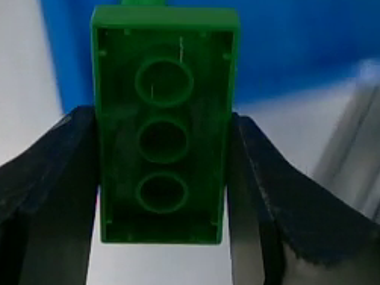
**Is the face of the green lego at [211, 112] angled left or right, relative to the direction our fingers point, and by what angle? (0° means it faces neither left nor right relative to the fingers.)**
2° right

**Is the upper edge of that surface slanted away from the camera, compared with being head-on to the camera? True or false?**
false

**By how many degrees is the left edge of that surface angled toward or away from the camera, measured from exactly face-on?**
4° toward

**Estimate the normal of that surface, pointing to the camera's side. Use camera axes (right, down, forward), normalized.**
[0.04, 0.55, -0.84]

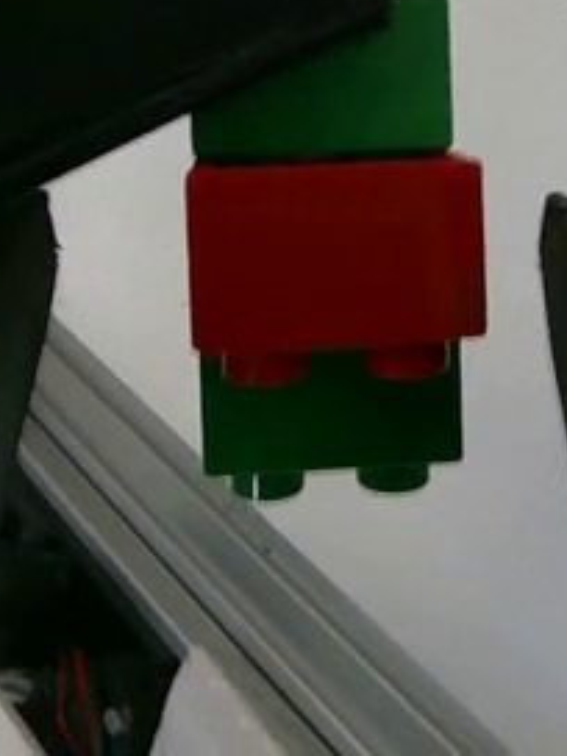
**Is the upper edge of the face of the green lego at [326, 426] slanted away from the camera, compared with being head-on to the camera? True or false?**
false

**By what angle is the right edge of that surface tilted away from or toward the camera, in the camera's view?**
1° toward

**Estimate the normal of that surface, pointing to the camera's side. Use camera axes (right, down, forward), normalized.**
[-0.06, 0.37, -0.93]

